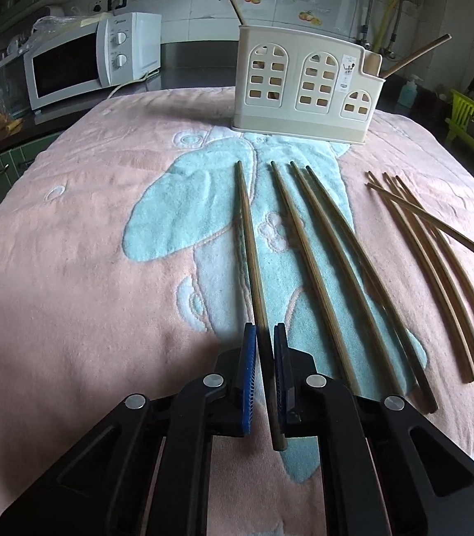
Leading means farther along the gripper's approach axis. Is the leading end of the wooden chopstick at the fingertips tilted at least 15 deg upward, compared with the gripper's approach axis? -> yes
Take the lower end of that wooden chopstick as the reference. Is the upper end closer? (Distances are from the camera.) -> no
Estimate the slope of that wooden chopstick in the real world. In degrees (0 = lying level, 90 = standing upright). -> 0 deg
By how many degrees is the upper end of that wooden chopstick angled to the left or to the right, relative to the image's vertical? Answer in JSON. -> {"direction": "left", "degrees": 8}
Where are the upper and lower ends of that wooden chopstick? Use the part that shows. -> [239, 160] and [280, 451]
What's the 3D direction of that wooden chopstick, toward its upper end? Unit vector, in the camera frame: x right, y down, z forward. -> [-0.07, -0.80, 0.60]
